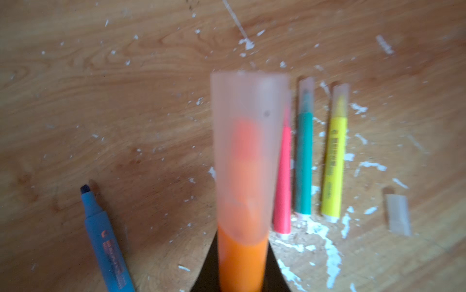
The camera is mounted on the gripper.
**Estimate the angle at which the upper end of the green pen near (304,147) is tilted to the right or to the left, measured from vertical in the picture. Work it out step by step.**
Ends: upper (306,77); lower (302,219)
Result: right by 1 deg

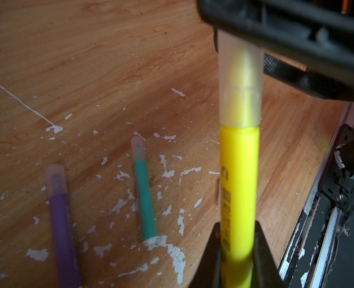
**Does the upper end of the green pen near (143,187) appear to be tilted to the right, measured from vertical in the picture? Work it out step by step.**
Ends: upper (135,135); lower (151,244)
Result: no

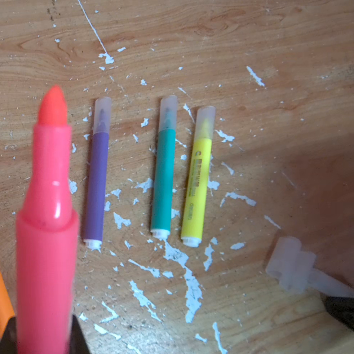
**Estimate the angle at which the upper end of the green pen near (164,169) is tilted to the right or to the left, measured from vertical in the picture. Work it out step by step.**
Ends: upper (169,95); lower (159,239)
Result: right by 4 deg

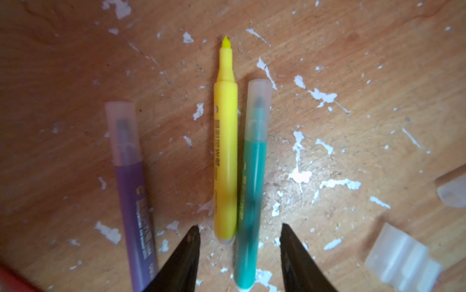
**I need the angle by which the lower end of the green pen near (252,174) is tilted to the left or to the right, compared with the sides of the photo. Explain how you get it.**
Ends: lower (243,291); upper (260,79)
Result: left by 5 deg

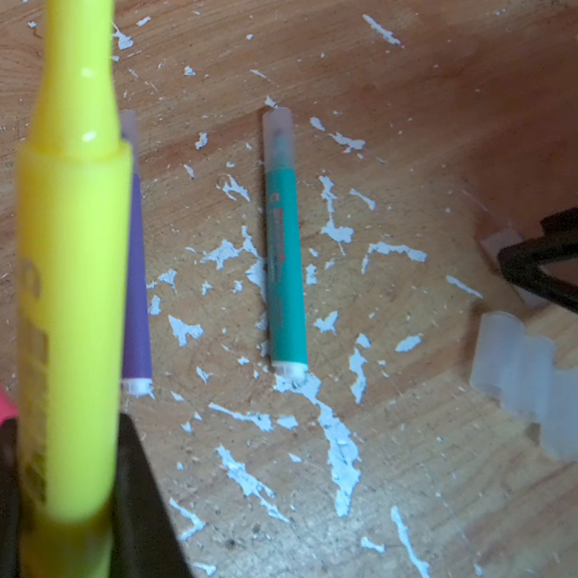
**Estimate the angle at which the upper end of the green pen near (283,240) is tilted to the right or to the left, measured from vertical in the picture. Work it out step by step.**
Ends: upper (277,108); lower (289,381)
Result: left by 2 deg

